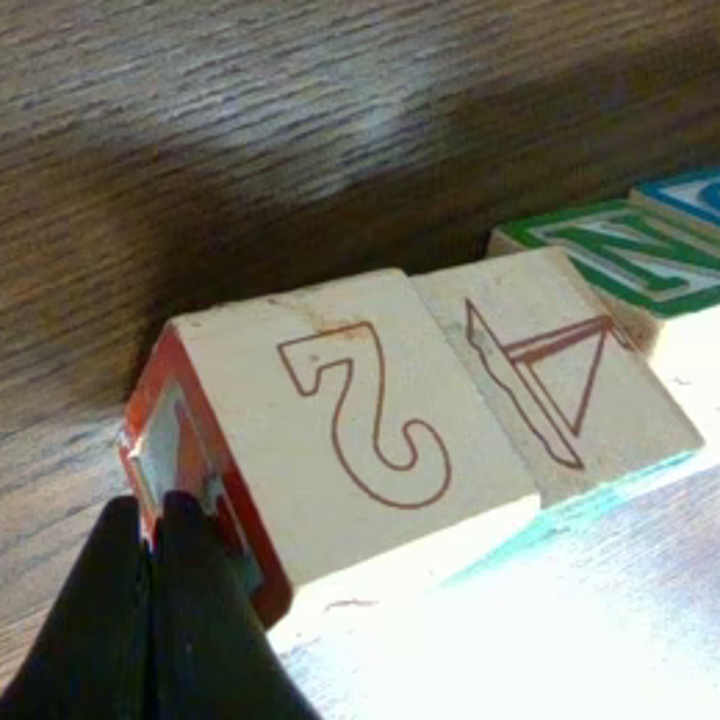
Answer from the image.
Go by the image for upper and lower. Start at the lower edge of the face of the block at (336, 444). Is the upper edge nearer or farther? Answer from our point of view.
Farther.

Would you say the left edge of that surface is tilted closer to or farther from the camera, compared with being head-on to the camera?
Closer to the camera.

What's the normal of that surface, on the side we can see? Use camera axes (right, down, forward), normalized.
(0.33, -0.51, -0.80)

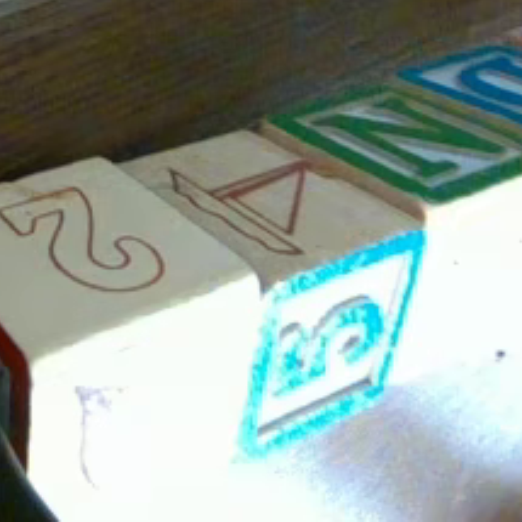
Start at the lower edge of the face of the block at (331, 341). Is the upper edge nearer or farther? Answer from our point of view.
Nearer.

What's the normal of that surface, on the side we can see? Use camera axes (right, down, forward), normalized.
(0.71, 0.47, -0.53)

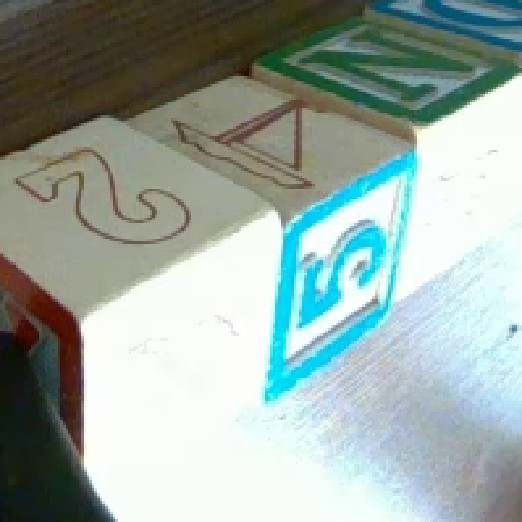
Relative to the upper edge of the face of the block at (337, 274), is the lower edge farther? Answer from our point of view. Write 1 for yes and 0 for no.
1

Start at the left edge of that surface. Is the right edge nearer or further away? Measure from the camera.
Further away.

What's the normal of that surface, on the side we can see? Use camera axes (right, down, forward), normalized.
(0.78, 0.40, -0.49)

